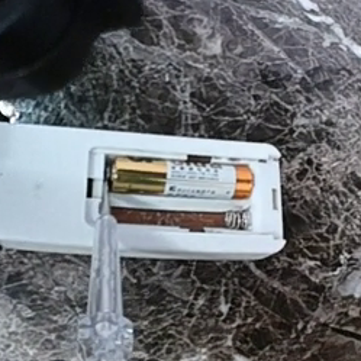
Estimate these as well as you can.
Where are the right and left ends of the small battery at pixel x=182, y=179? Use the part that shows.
x=254, y=183 and x=110, y=175
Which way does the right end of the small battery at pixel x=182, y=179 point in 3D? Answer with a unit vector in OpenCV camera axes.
x=0.97, y=0.06, z=0.23
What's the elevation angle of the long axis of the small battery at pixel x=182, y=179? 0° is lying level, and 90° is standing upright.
12 degrees
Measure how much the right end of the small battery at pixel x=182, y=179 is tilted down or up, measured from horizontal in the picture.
down by 3 degrees
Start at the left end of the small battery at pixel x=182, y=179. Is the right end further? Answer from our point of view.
yep
